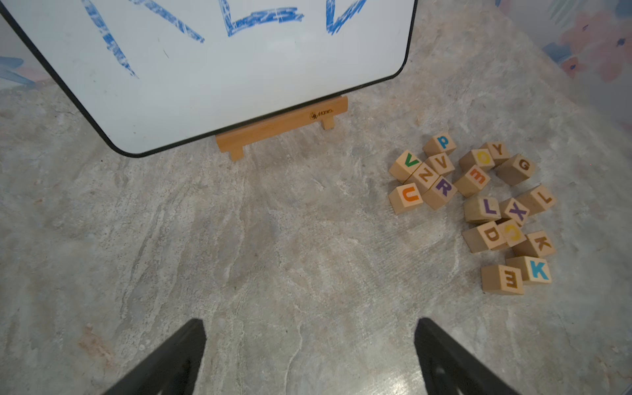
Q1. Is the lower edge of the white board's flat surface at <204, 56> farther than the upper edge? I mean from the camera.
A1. Yes.

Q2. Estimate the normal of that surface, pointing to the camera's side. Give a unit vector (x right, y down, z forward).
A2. (0.42, 0.64, -0.65)

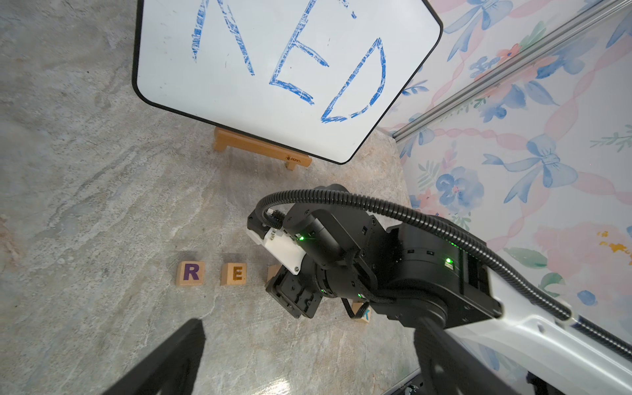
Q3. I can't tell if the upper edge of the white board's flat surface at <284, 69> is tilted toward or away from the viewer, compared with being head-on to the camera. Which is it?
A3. Toward the viewer.

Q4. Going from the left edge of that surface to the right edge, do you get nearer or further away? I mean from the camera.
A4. Further away.

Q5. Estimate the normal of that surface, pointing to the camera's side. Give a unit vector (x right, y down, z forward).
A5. (0.35, 0.75, -0.57)

